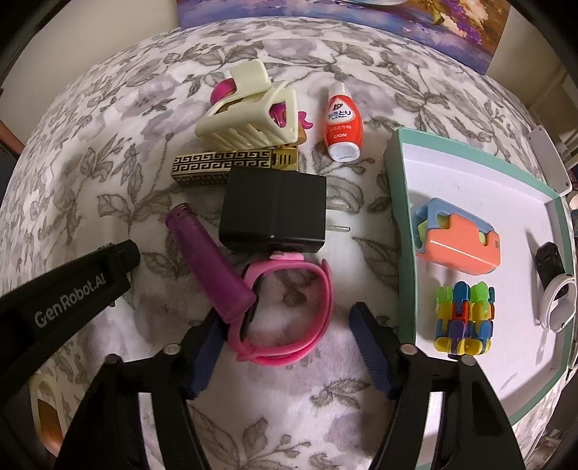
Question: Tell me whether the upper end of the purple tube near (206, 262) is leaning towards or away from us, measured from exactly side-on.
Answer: away from us

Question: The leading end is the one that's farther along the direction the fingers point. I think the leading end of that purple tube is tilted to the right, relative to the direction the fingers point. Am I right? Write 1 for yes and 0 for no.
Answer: 0

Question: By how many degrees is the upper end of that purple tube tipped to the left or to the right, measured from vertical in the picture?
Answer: 33 degrees to the left

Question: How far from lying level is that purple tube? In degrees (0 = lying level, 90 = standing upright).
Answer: 14 degrees

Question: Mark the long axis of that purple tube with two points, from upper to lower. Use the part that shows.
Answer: (173, 208) and (242, 315)

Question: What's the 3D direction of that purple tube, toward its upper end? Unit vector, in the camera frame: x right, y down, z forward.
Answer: x=-0.64, y=-0.63, z=0.44

